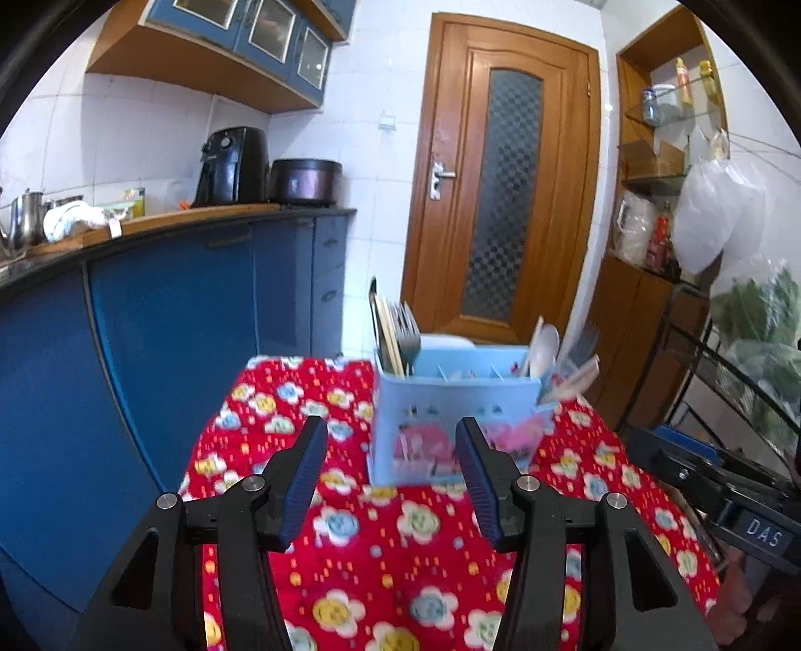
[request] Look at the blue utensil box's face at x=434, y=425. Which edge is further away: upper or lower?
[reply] lower
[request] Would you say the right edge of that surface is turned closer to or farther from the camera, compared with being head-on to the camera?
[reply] farther
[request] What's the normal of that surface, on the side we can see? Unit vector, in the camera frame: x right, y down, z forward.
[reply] (0.10, 0.36, -0.93)
